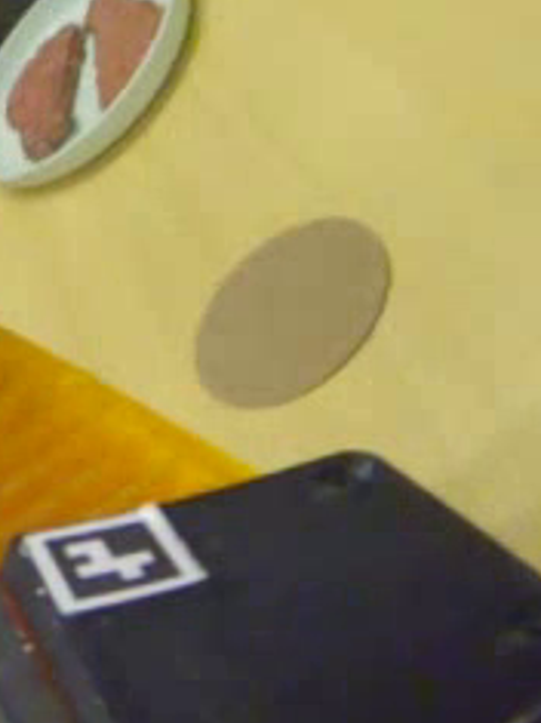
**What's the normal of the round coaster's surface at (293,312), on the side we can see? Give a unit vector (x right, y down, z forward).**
x=-0.55, y=-0.37, z=-0.75

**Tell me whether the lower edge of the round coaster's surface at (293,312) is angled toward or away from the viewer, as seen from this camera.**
Toward.

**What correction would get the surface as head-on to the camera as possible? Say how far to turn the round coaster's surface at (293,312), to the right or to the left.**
Turn it right by 36°.

